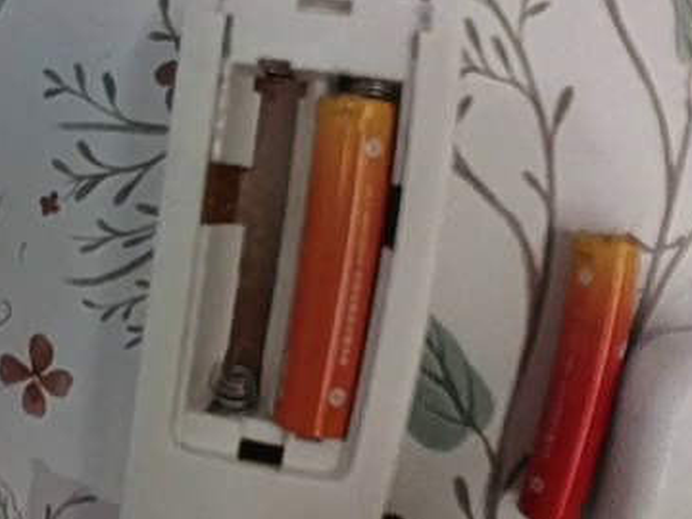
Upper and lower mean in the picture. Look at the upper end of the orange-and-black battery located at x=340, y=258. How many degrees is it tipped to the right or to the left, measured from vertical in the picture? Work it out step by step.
Ends: upper x=364, y=77; lower x=307, y=437
Result: to the right by 9 deg
